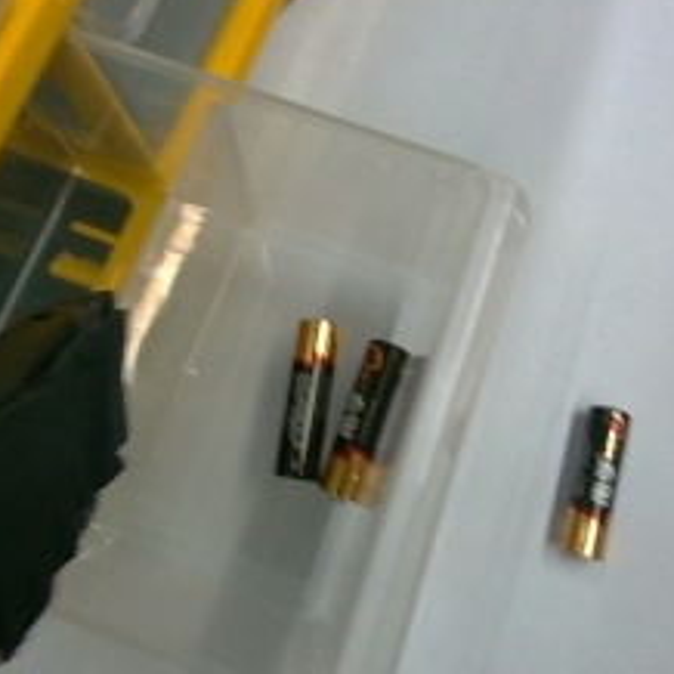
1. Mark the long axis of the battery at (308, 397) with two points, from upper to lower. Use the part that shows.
(320, 319) and (296, 477)
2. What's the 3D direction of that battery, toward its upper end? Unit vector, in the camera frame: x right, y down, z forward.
(0.14, -0.97, 0.22)
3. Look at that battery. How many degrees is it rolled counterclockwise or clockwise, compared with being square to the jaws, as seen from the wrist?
9 deg clockwise
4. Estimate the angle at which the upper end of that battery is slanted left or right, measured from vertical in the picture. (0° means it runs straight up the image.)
9 deg right
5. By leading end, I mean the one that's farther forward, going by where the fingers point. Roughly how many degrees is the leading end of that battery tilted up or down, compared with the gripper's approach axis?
57 deg up
